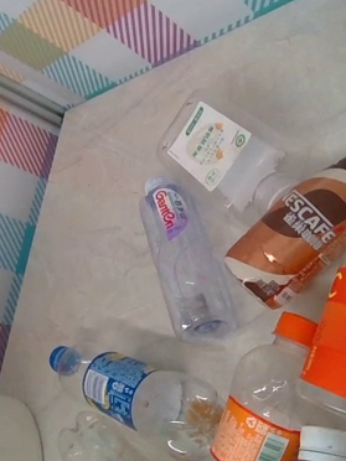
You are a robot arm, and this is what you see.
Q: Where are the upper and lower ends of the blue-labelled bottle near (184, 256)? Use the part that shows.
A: (155, 176) and (214, 339)
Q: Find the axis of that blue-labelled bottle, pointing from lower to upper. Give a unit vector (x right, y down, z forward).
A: x=-0.27, y=-0.77, z=0.58
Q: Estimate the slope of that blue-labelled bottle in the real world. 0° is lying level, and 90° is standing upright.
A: 3 degrees.
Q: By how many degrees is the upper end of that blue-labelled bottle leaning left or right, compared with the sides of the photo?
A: 20 degrees left.
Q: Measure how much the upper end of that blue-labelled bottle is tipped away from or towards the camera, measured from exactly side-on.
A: 33 degrees away.
